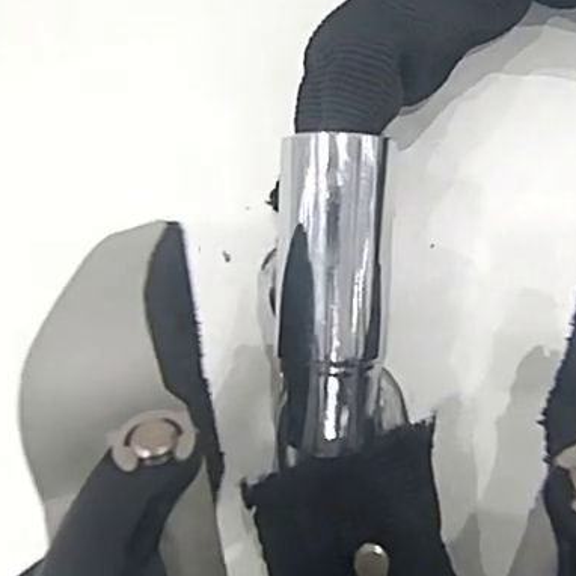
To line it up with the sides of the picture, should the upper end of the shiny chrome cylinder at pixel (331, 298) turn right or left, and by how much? 0 degrees
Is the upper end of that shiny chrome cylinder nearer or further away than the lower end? further away
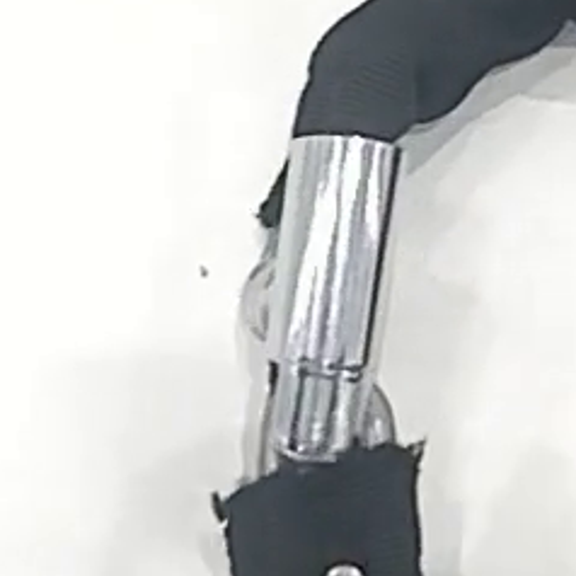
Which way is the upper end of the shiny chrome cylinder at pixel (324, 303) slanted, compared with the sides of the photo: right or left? right
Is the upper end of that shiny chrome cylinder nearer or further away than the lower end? further away
